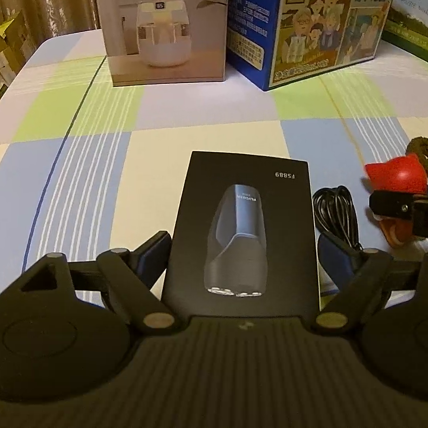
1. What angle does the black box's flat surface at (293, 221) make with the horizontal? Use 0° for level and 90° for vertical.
7 deg
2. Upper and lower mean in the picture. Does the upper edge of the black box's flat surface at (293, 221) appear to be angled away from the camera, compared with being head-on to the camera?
yes
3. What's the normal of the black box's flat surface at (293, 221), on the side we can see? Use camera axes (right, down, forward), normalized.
(-0.08, -0.43, -0.90)
